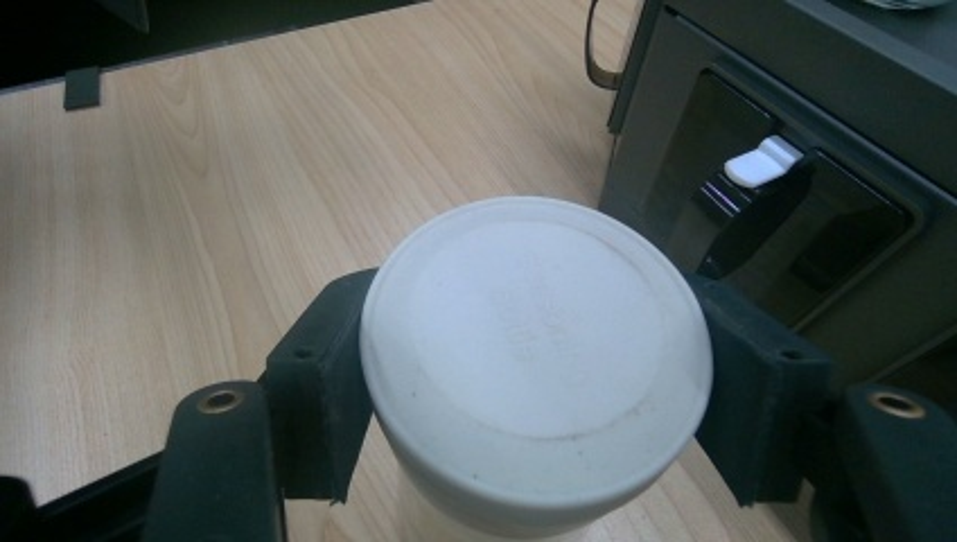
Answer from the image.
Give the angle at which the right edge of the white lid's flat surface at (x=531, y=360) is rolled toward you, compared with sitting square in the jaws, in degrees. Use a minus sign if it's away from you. -2
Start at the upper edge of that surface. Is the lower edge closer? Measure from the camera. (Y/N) Y
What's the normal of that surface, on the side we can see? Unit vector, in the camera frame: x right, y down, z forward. x=0.05, y=-0.61, z=-0.79
